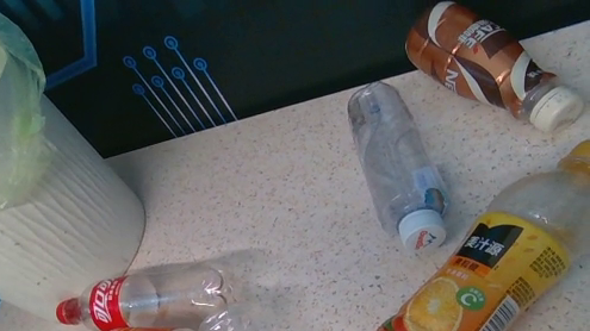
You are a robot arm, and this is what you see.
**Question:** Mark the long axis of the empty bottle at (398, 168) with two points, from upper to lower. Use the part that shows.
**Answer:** (368, 84) and (427, 249)

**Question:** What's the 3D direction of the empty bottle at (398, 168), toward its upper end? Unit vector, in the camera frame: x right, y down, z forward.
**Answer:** x=-0.16, y=-0.71, z=0.69

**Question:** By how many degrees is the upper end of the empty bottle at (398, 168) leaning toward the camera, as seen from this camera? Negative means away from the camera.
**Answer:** -41

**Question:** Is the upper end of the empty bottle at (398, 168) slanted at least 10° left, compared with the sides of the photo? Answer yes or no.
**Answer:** Yes.

